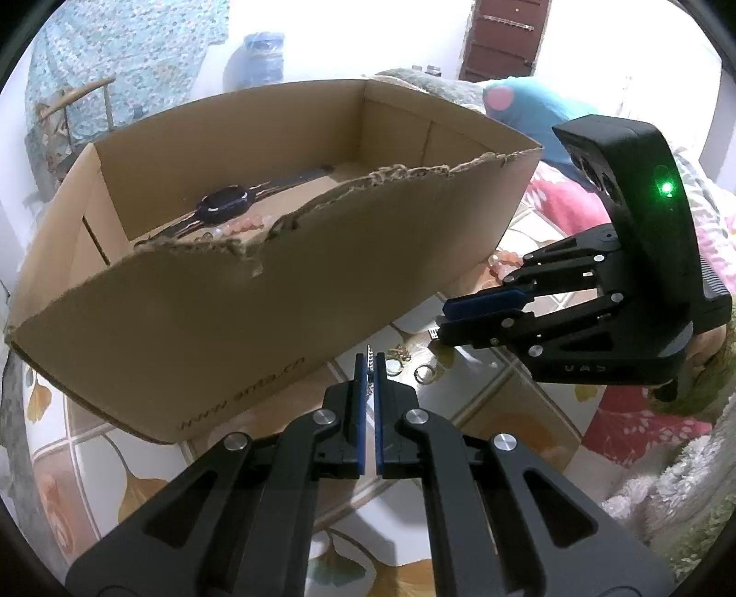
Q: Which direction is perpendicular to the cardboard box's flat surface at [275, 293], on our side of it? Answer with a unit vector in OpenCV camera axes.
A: (0.62, 0.67, -0.40)
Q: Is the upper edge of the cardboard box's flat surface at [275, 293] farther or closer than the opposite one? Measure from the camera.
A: Closer.
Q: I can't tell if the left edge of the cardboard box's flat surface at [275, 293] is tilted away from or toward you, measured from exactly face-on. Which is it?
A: Toward.
